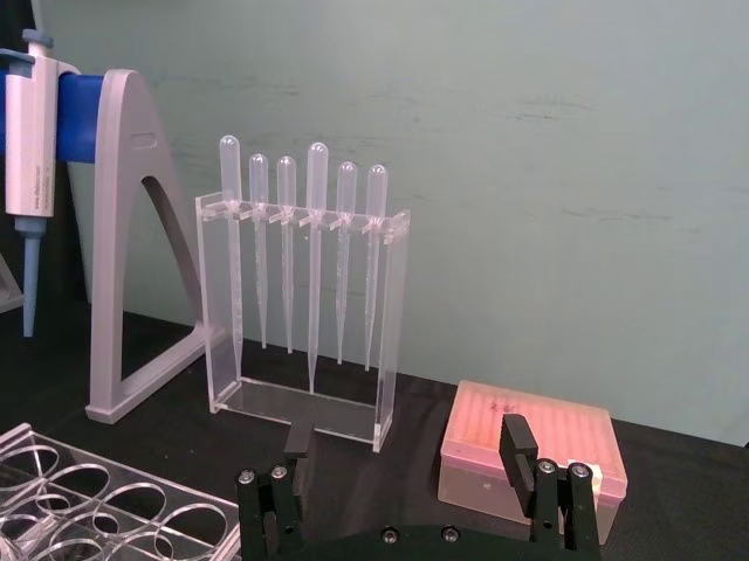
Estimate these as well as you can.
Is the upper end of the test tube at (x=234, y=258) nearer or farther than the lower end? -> Nearer
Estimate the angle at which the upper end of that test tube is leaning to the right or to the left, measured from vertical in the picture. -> Left by 2 degrees
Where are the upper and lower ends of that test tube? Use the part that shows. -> (x=230, y=136) and (x=240, y=376)
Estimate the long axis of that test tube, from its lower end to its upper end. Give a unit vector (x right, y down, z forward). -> [0.08, -0.92, -0.40]
